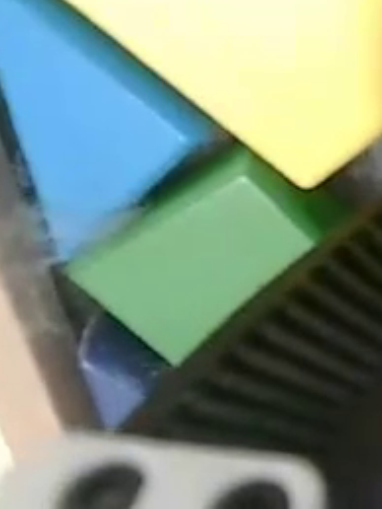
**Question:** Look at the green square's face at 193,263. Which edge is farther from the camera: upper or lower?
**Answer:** Lower

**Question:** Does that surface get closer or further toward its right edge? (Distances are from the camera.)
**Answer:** Closer

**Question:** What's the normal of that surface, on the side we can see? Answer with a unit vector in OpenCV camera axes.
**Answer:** [-0.35, 0.67, -0.65]

